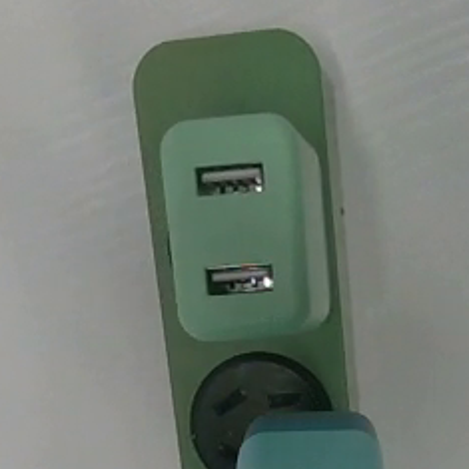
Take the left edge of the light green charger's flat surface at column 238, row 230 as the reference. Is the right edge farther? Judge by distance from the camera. no
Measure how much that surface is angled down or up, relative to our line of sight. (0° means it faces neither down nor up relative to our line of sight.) 3 deg up
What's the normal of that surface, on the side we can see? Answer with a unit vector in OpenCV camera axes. [-0.17, -0.04, -0.98]
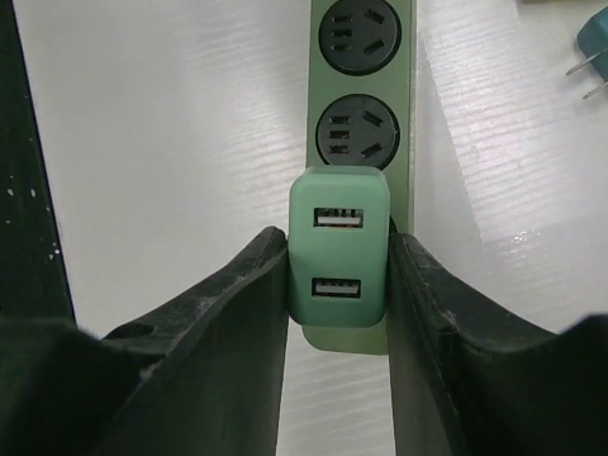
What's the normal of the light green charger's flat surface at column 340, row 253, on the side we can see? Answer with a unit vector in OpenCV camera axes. [-0.11, 0.16, -0.98]
